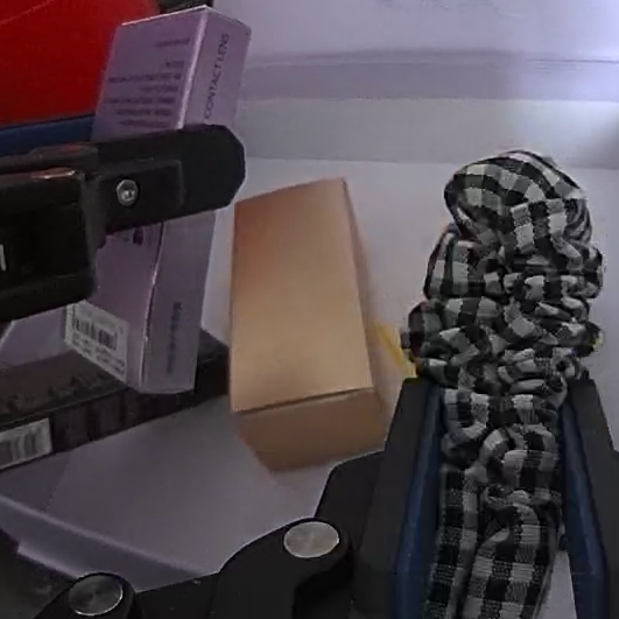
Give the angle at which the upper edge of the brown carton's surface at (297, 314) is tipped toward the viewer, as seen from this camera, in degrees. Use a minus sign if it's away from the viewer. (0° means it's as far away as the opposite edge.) -41
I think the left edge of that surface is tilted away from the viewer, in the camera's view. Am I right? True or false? True.
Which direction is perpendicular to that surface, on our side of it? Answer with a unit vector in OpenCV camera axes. (-0.25, -0.63, -0.73)
